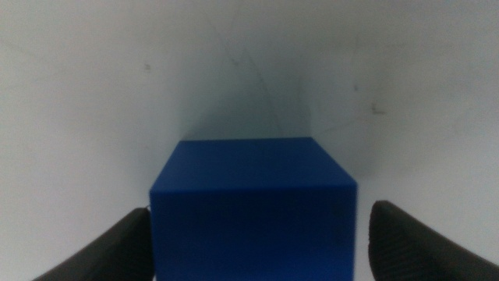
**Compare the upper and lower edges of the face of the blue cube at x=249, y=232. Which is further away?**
The lower edge

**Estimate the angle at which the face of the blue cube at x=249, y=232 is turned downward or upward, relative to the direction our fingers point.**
Upward by 9°

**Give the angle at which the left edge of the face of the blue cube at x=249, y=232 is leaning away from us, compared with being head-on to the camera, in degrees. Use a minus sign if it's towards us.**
-4

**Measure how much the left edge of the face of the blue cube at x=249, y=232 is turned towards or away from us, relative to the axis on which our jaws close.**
Towards us by 4°

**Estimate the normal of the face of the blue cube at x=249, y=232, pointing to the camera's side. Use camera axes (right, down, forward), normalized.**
x=0.07, y=0.20, z=-0.98

